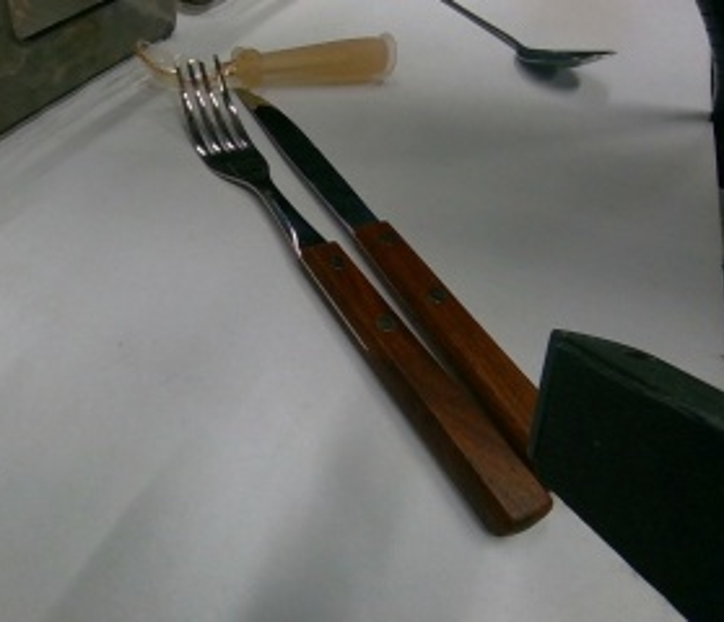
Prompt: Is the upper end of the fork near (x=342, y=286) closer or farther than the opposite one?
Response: farther

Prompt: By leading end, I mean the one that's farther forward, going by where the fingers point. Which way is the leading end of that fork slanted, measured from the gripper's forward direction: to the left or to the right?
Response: left

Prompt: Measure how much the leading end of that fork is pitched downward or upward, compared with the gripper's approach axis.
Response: up by 30°

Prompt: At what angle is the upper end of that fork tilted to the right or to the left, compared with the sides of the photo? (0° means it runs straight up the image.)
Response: left by 39°

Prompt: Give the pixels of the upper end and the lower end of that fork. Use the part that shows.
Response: (x=172, y=76) and (x=532, y=523)

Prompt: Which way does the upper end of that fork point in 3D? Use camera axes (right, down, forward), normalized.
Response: x=-0.54, y=-0.69, z=0.48

